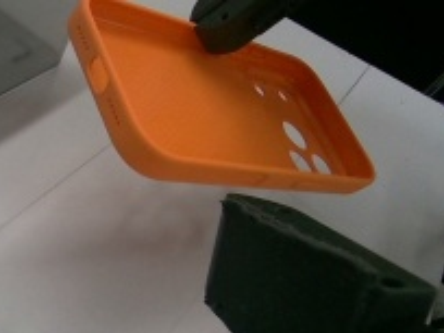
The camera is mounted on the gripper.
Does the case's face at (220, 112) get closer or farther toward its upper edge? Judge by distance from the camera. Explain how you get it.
Normal (right, down, forward): [0.72, -0.52, -0.46]
Result: farther

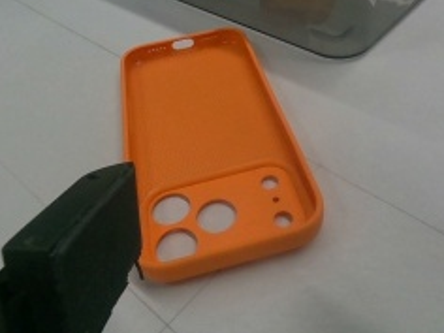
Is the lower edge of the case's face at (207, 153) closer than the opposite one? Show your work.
Normal (right, down, forward): [-0.14, -0.64, -0.75]
Result: yep

